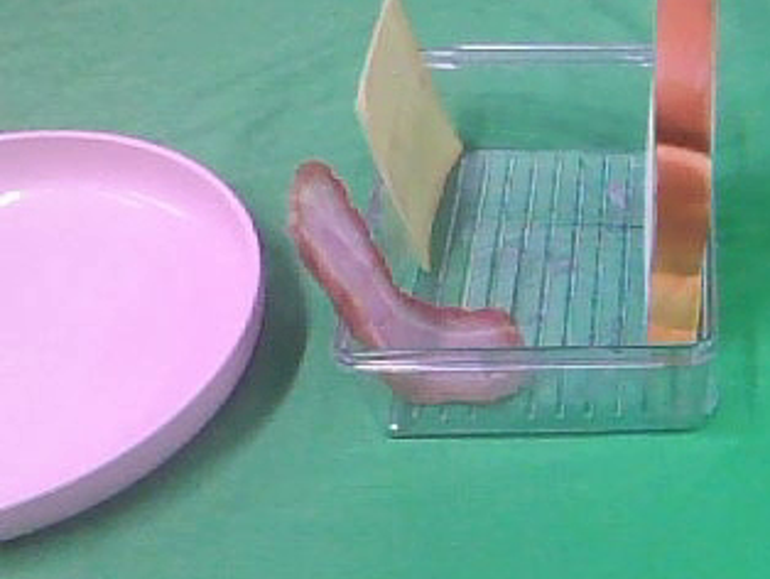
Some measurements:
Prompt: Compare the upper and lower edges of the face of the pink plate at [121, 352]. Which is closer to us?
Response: lower

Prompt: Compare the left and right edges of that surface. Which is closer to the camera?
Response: right

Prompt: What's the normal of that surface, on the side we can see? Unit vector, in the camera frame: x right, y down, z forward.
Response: x=-0.20, y=-0.71, z=-0.67

